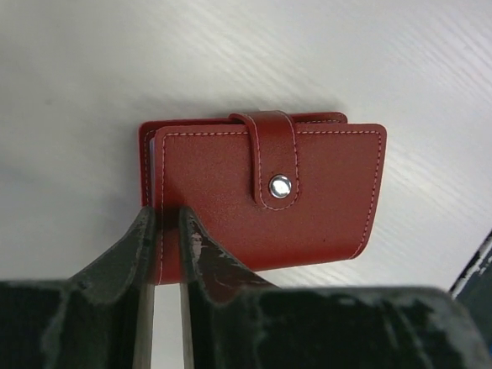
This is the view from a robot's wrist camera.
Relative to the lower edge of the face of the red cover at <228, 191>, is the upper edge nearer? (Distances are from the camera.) Yes
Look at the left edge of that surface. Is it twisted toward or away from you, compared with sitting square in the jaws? Toward
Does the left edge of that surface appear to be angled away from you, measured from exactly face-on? No
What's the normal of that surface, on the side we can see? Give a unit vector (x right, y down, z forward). x=0.36, y=0.24, z=-0.90
